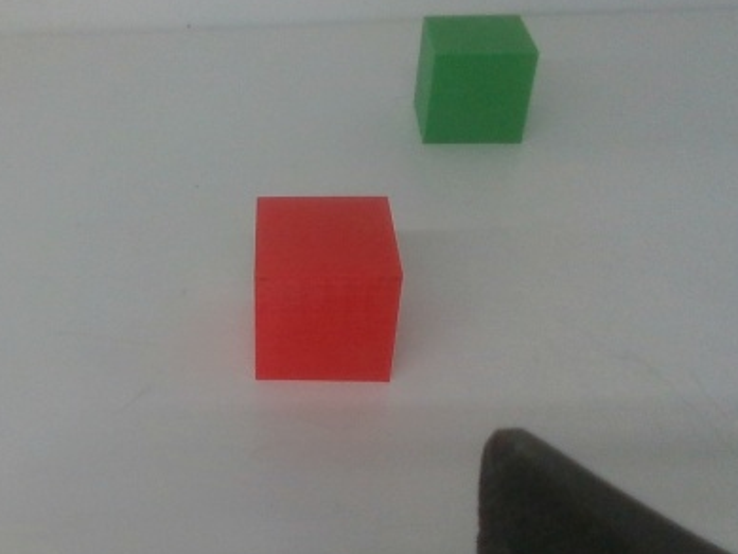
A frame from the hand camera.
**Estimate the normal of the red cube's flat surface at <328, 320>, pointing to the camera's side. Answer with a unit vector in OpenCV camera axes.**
[0.08, 0.60, -0.79]

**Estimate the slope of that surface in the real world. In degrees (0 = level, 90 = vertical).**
89 degrees.

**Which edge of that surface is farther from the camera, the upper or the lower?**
The lower edge.

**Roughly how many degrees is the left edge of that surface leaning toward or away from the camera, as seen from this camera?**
3 degrees toward the camera.

